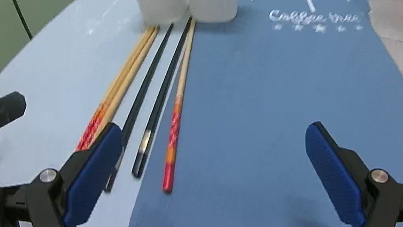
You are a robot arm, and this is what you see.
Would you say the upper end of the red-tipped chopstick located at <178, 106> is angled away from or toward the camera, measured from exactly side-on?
away
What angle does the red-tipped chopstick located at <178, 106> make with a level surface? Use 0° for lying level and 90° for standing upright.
0 degrees
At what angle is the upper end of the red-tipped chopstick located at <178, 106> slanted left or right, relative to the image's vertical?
right by 9 degrees
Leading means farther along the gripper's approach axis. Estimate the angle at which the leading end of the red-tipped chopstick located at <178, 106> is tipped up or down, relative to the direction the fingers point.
up by 23 degrees
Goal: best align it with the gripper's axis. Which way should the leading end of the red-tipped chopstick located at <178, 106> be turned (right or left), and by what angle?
turn it left by 1 degree
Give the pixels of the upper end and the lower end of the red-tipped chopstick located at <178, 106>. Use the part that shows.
<193, 18> and <166, 193>
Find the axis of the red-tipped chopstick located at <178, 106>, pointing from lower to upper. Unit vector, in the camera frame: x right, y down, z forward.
(0.05, -0.77, 0.64)
